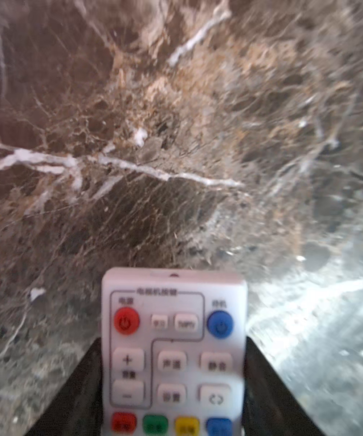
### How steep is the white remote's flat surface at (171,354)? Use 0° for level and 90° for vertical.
4 degrees

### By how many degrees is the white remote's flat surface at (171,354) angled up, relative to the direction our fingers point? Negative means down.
29

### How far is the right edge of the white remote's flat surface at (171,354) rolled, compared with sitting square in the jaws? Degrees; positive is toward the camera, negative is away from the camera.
1

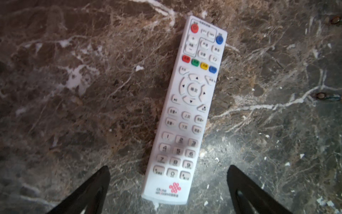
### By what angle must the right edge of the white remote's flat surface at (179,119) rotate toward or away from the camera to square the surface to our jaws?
Turn it toward the camera by 11 degrees

